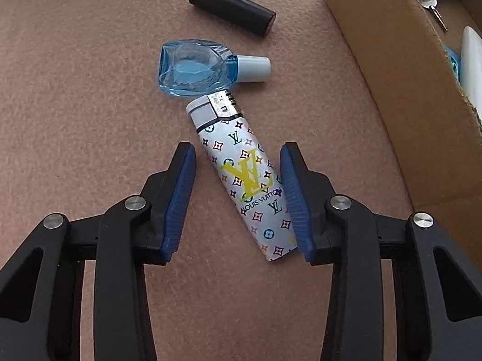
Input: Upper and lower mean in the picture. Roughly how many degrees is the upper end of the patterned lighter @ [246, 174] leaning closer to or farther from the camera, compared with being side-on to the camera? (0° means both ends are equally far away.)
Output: Farther by 7 degrees
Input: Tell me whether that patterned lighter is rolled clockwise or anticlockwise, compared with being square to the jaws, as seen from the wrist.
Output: Anticlockwise
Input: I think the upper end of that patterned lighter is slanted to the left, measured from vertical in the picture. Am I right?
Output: Yes
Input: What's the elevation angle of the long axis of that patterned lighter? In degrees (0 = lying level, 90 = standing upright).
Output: 0 degrees
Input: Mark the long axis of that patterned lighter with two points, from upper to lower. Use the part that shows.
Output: [209, 93] and [284, 255]
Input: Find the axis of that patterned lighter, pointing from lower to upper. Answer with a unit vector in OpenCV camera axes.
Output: x=-0.41, y=-0.91, z=0.10
